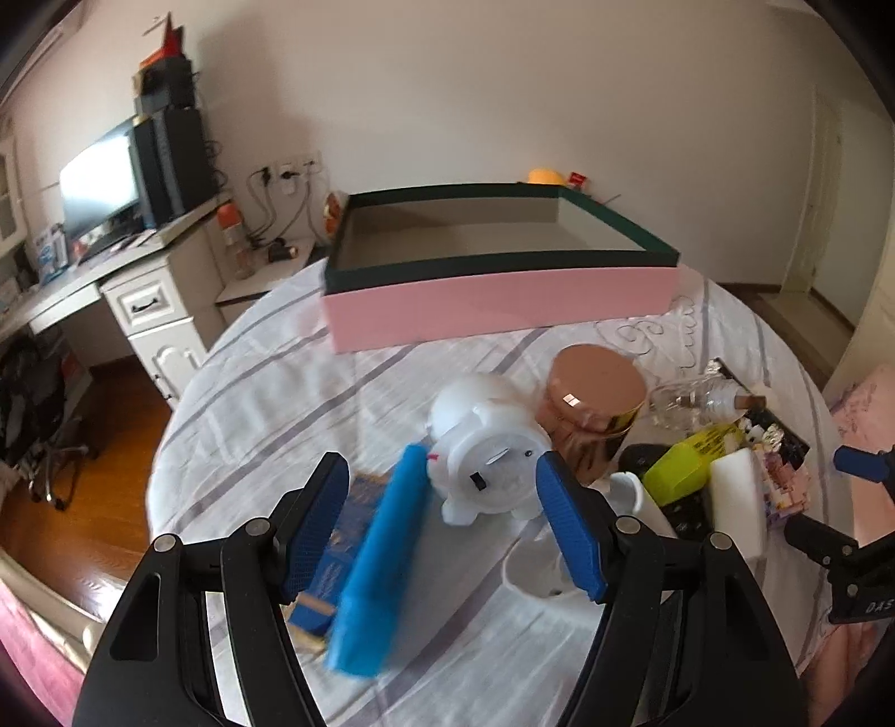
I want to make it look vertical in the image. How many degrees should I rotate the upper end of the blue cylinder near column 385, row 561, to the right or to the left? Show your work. Ends: upper column 421, row 445; lower column 348, row 674
Result: turn it to the left by 18°
